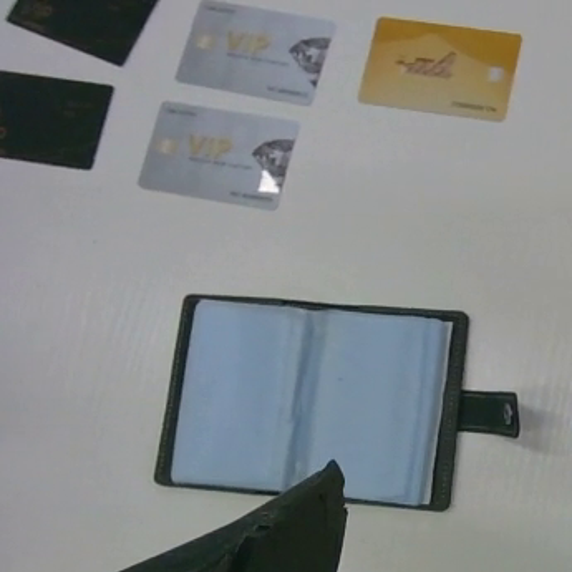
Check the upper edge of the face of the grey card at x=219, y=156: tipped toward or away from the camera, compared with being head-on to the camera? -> Away from the camera.
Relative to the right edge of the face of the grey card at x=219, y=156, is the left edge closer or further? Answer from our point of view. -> Further.
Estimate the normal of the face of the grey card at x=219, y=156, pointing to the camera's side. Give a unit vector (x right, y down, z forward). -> [-0.41, -0.29, -0.86]
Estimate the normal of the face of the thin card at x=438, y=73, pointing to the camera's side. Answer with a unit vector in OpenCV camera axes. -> [-0.41, -0.29, -0.86]
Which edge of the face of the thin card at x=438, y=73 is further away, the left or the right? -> The left edge.
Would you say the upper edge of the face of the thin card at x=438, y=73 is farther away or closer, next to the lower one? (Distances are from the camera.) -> Farther away.
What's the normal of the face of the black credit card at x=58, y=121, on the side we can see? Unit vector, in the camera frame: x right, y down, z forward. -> [-0.41, -0.29, -0.86]
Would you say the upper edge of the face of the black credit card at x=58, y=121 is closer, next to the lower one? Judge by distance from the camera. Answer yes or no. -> No.
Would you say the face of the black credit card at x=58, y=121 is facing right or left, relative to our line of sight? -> Left.
